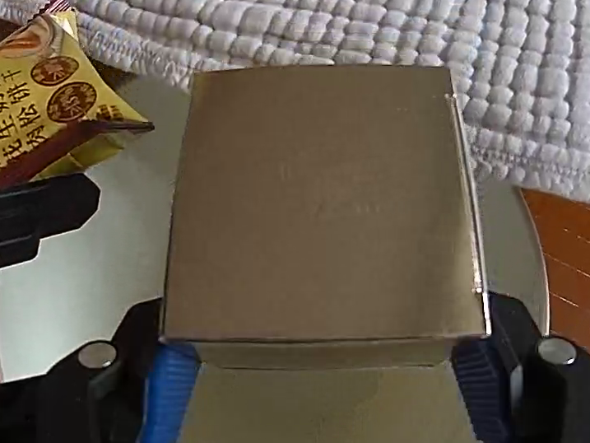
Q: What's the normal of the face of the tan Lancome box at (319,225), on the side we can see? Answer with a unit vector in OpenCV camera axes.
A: [-0.08, -0.35, -0.93]
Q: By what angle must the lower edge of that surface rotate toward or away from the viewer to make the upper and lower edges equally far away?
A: turn it 20° away from the viewer
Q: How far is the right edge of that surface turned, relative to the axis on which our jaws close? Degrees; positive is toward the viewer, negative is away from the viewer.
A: 1
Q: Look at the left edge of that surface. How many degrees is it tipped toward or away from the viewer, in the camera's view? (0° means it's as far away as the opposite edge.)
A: 2° away
